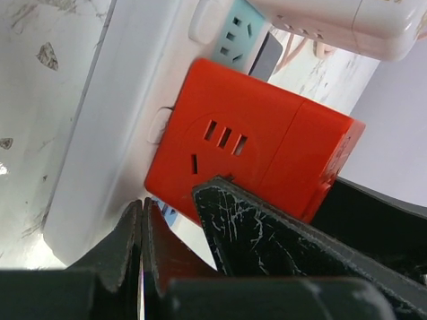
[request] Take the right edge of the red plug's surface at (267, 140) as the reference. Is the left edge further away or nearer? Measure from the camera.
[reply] Further away.
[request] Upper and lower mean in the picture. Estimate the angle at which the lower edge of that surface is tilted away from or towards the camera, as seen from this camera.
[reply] 2° away.
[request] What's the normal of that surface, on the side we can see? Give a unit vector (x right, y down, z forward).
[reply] x=-0.42, y=0.09, z=-0.90
